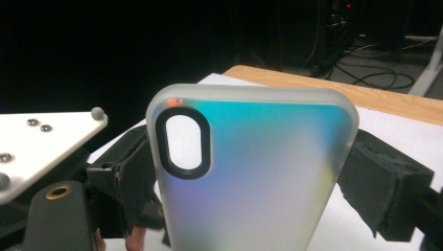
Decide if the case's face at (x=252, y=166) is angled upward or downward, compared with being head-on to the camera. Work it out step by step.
Normal (right, down, forward): x=-0.01, y=0.49, z=-0.87
Result: down

